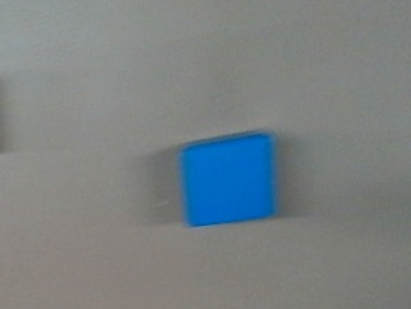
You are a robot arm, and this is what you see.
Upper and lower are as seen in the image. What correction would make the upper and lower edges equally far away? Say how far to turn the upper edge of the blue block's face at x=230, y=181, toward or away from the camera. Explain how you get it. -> Normal (right, down, forward): [-0.03, 0.07, -1.00]
Result: turn it 6° away from the camera
